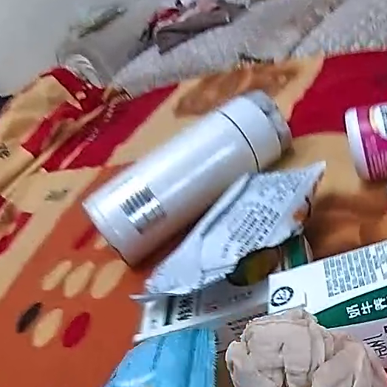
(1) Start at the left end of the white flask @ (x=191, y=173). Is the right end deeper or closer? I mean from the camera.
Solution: deeper
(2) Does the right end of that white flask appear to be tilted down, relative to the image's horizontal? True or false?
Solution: false
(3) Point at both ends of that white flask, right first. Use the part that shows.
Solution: (x=280, y=109) and (x=106, y=242)
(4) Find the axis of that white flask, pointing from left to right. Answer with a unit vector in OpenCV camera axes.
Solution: [0.78, -0.61, 0.16]
